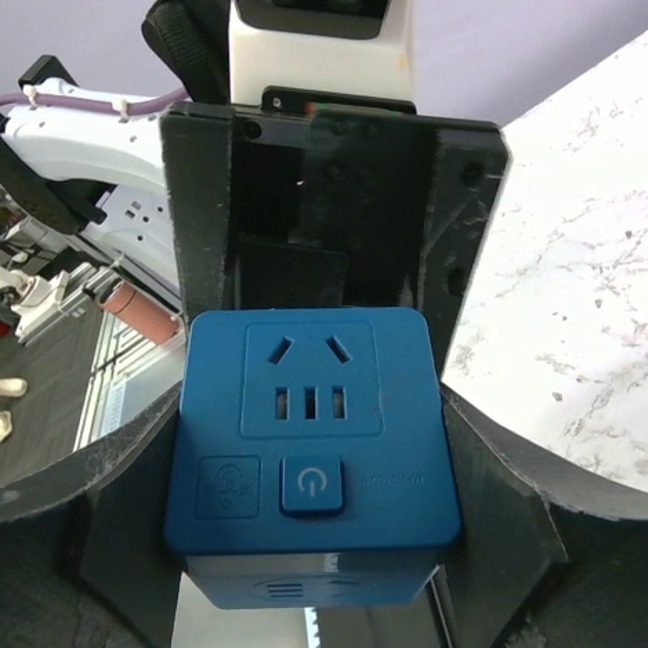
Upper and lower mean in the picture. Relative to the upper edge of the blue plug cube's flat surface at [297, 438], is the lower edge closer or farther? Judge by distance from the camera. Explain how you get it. Normal (right, down, forward): x=0.01, y=-0.58, z=-0.81
Result: Closer.
